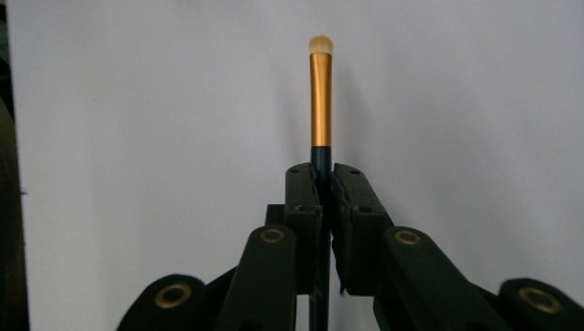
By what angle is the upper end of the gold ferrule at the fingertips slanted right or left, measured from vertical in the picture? 1° left
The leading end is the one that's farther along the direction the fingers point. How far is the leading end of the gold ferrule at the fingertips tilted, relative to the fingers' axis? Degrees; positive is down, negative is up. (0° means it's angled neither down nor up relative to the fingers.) -65
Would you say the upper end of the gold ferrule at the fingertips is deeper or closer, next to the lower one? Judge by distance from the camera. deeper
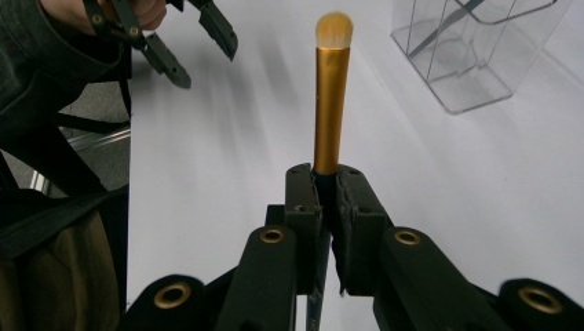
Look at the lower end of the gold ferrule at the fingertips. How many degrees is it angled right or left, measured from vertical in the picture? 4° left
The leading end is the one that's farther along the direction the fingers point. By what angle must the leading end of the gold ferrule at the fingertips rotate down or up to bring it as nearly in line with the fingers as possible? turn it 69° up
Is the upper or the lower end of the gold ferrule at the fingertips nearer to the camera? the upper end
